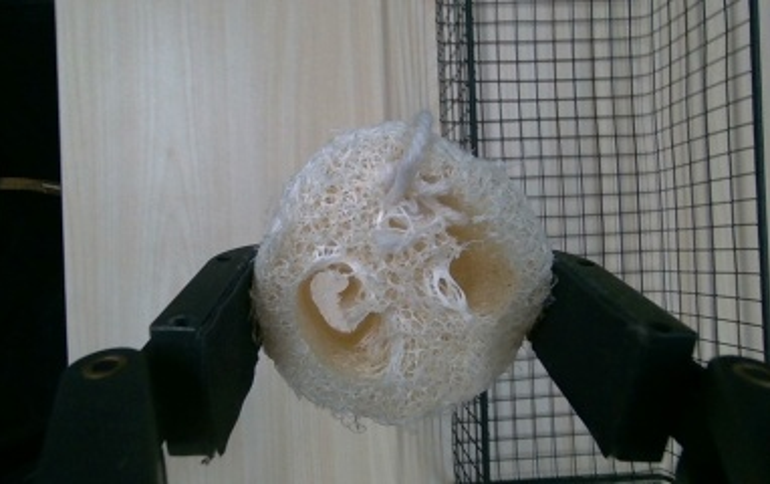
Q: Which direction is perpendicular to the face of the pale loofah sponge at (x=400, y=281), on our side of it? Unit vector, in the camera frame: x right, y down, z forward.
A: [0.12, 0.14, -0.98]
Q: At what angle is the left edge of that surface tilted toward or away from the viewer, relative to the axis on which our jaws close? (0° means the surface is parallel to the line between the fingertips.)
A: toward the viewer by 3°
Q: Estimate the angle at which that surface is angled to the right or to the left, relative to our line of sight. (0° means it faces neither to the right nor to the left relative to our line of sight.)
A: to the right by 9°
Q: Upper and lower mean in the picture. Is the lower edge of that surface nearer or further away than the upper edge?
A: further away
